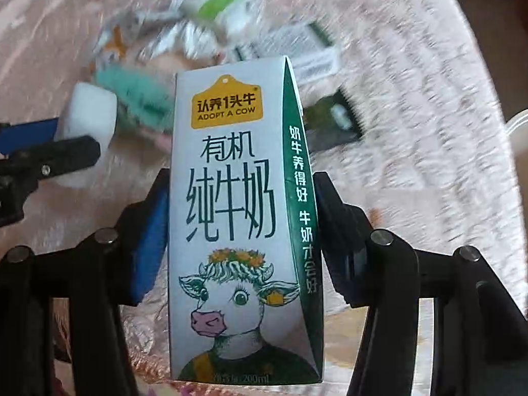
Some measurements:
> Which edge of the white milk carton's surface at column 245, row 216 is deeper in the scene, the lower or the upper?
Upper
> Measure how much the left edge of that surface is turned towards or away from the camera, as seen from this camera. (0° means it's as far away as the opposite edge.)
Away by 10°
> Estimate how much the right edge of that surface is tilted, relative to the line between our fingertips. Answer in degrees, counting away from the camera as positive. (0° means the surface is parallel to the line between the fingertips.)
-11
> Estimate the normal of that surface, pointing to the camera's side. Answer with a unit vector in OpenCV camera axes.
(-0.11, -0.24, -0.96)
